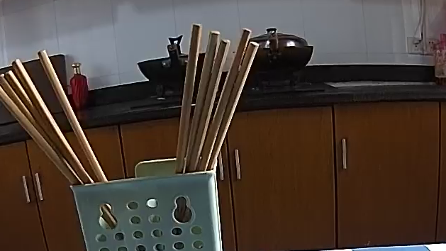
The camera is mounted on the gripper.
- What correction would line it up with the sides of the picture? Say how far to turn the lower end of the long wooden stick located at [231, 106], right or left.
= Turn it 20 deg right
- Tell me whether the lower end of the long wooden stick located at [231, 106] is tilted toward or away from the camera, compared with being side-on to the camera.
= Away
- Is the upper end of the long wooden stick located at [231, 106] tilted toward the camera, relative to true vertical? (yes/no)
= Yes
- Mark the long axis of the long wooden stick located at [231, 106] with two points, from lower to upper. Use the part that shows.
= [208, 171] and [255, 43]
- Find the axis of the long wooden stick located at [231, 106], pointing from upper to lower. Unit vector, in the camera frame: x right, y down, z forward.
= [-0.30, 0.85, 0.43]
